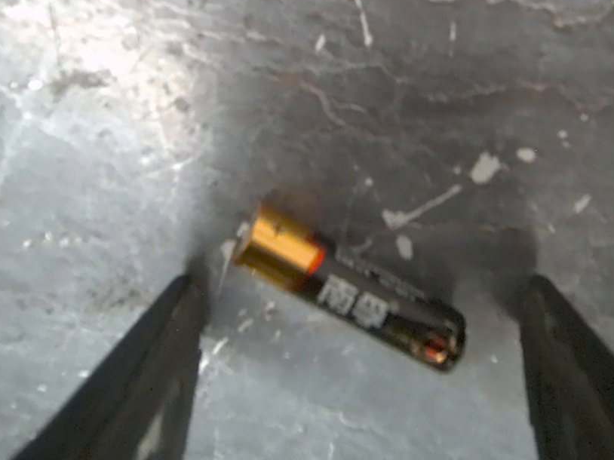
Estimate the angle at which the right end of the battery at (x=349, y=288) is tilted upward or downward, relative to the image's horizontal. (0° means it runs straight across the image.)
downward by 30°
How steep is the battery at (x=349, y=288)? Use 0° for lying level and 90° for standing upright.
2°
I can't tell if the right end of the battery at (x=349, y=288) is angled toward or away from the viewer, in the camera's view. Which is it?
away from the viewer
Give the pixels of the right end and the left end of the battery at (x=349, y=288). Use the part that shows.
(x=462, y=354) and (x=244, y=227)
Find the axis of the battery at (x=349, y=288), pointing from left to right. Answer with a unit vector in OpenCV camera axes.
[0.86, 0.46, 0.24]
